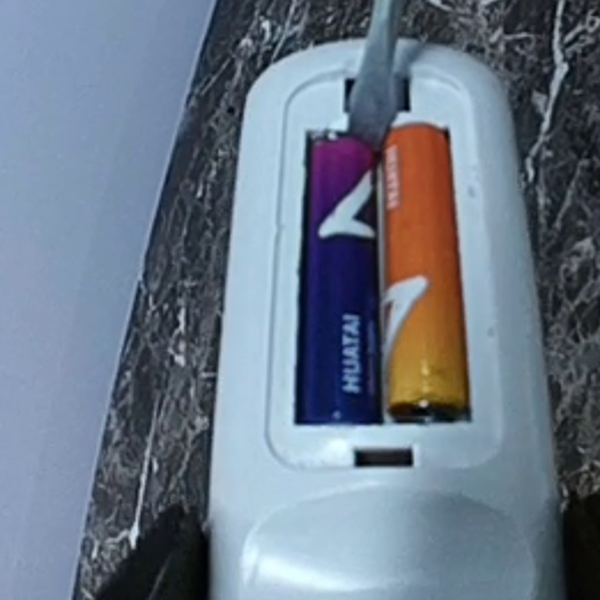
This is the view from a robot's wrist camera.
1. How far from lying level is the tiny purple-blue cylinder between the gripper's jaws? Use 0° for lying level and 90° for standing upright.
5 degrees
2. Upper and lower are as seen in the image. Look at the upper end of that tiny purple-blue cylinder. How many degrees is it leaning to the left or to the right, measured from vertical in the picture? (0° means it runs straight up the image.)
2 degrees right
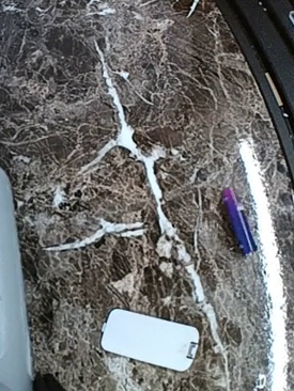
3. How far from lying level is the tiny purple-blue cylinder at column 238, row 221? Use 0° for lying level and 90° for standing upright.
2 degrees
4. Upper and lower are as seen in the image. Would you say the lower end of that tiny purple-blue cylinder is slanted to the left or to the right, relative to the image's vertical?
right
